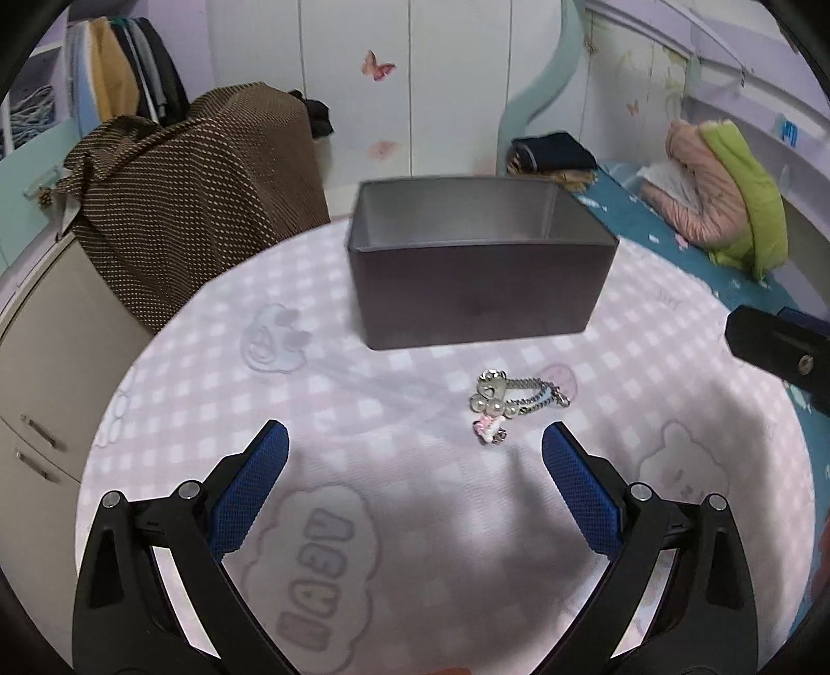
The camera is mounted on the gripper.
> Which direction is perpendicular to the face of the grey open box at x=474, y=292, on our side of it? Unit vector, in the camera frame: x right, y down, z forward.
[0.06, 0.74, -0.67]
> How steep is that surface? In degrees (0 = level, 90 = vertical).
90°
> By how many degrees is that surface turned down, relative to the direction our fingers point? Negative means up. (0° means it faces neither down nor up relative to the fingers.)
32
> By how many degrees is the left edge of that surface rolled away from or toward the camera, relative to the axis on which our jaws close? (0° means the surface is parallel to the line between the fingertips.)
toward the camera by 3°
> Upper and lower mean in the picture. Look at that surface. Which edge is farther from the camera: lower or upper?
the lower edge
